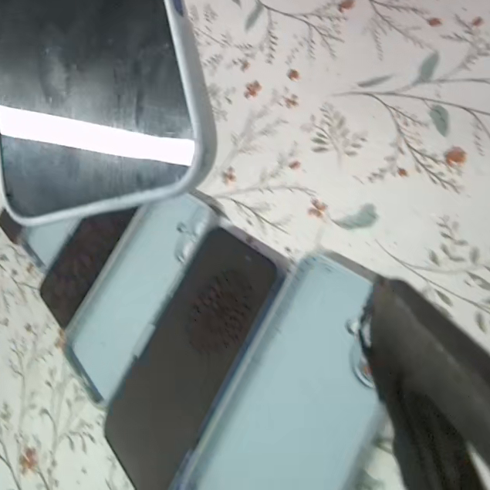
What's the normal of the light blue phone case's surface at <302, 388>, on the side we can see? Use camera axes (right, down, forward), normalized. x=-0.52, y=-0.41, z=-0.75
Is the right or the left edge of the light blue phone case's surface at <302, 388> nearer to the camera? the right edge
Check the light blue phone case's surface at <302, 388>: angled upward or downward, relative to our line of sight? upward
